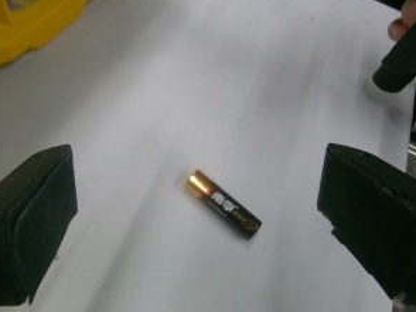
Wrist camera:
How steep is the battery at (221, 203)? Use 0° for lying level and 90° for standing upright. 1 degree
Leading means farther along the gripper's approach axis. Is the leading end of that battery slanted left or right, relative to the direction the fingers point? left
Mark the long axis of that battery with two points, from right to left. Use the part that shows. (255, 232) and (190, 176)
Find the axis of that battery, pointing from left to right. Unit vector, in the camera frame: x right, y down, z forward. x=0.76, y=0.64, z=-0.08
